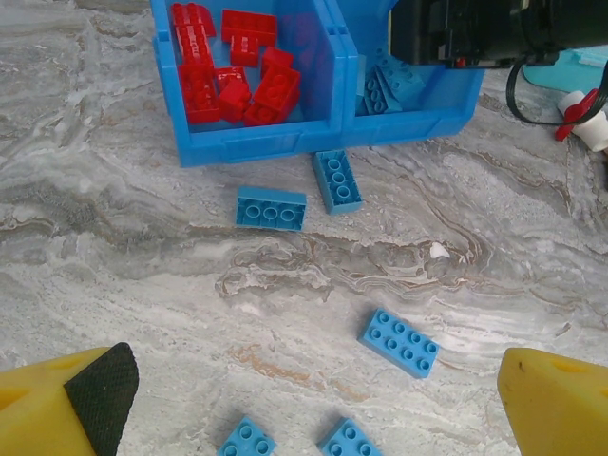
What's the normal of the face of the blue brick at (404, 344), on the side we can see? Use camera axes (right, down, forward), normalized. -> [0.15, -0.38, -0.91]
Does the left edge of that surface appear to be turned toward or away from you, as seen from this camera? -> Toward.
